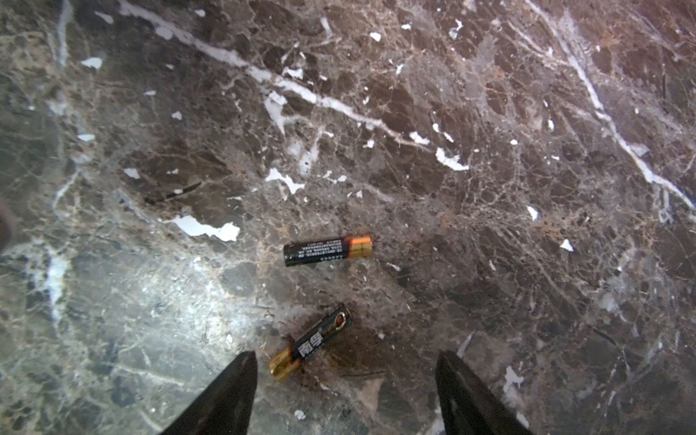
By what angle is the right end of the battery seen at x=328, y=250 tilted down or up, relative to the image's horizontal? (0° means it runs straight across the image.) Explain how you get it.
Ends: right x=372, y=243; left x=283, y=257
Result: up by 9 degrees
